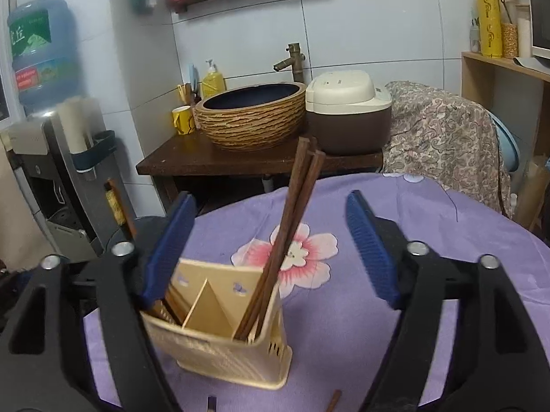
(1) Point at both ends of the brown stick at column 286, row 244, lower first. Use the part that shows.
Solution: column 249, row 334 and column 318, row 150
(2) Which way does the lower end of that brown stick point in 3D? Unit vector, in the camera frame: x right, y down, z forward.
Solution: (-0.30, 0.91, 0.28)
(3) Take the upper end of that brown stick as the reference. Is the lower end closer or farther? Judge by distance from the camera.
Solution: farther
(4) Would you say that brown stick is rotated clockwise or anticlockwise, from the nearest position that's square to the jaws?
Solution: clockwise
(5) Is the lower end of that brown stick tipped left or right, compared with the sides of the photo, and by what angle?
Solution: left by 21 deg
